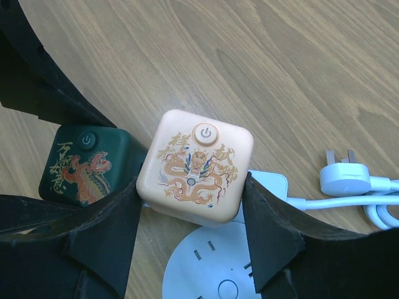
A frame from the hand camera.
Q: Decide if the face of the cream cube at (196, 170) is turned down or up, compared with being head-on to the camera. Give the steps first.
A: Normal (right, down, forward): x=0.02, y=-0.28, z=-0.96
Result: Up
